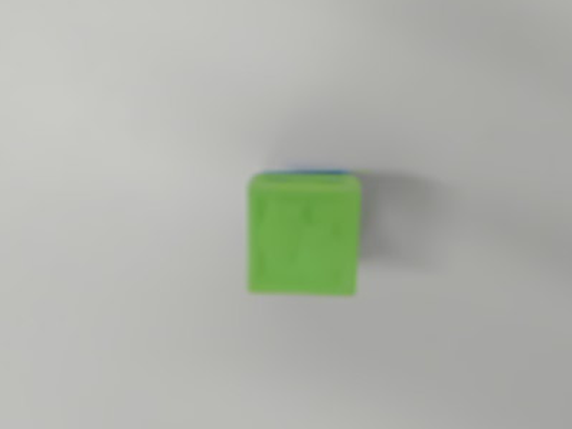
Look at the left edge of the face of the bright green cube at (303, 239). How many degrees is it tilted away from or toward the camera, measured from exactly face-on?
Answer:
away by 2 deg
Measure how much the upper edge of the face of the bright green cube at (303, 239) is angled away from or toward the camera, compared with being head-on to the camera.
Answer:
toward by 8 deg
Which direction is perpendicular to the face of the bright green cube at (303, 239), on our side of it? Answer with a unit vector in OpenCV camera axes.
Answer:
[-0.05, 0.10, -0.99]
